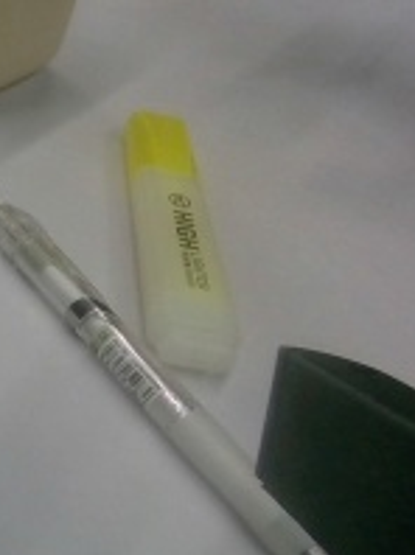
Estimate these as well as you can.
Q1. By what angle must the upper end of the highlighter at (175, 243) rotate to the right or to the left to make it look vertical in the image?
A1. Turn it right by 10°.

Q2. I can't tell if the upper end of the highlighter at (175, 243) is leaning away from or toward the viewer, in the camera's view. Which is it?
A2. Away.

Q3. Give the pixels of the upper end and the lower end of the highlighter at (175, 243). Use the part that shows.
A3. (151, 109) and (198, 374)

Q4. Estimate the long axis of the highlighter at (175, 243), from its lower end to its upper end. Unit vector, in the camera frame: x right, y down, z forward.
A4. [-0.15, -0.71, 0.69]

